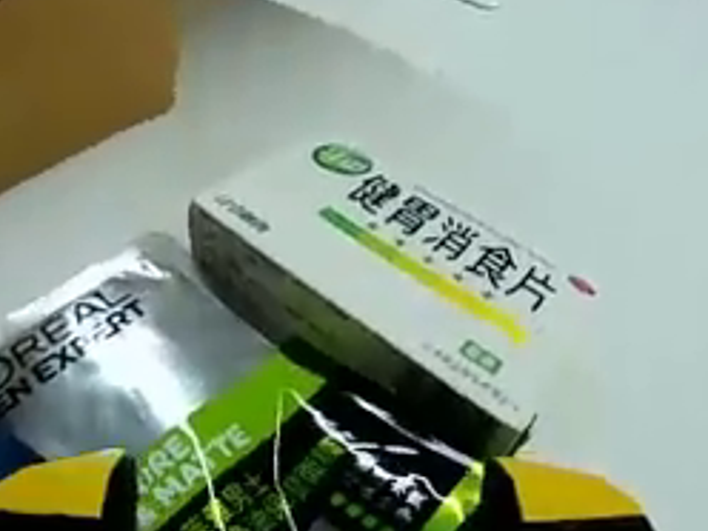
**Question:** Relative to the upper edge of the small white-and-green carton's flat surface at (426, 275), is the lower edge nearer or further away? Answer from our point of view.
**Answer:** Nearer.

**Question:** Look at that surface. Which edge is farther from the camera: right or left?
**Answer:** The right edge.

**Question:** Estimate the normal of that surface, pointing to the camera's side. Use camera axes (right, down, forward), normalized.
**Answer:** x=0.14, y=-0.68, z=-0.72

